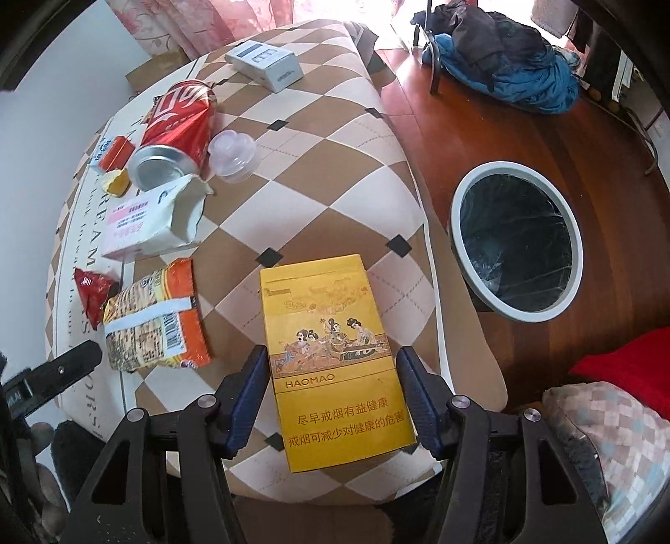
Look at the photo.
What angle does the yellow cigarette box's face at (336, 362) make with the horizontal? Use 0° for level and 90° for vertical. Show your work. Normal (right, down, forward): [0.07, -0.52, -0.85]
Up: [-0.16, -0.22, -0.96]
Result: 22°
